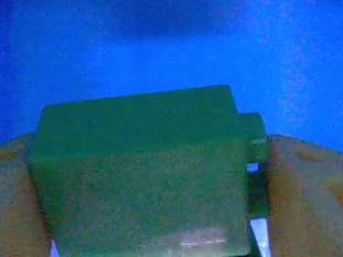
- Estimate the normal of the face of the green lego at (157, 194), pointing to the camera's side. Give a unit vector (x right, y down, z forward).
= x=0.10, y=0.64, z=-0.76
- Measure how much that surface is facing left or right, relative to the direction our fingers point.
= 4 deg right.
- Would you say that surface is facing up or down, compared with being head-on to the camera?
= Down.
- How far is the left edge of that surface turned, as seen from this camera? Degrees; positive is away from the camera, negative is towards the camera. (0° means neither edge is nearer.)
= -6
